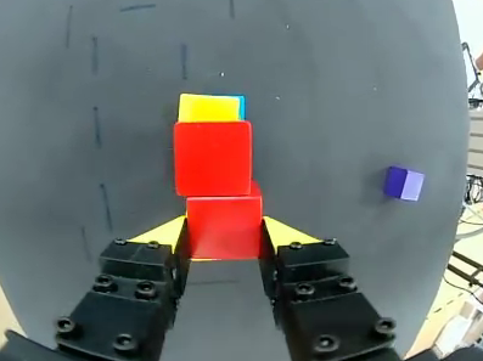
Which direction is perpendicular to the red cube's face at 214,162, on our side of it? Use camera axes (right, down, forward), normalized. x=0.12, y=0.31, z=-0.94
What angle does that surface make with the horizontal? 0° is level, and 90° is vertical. 5°
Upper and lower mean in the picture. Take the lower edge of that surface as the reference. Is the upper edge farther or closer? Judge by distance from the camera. closer
